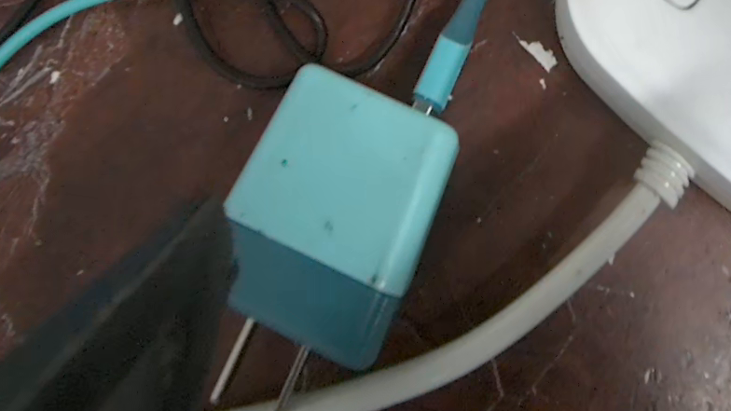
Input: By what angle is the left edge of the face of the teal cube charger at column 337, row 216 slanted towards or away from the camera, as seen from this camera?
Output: 9° away
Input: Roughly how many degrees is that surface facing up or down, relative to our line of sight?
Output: 2° up
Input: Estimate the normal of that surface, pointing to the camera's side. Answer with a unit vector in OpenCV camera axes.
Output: [-0.12, -0.04, -0.99]
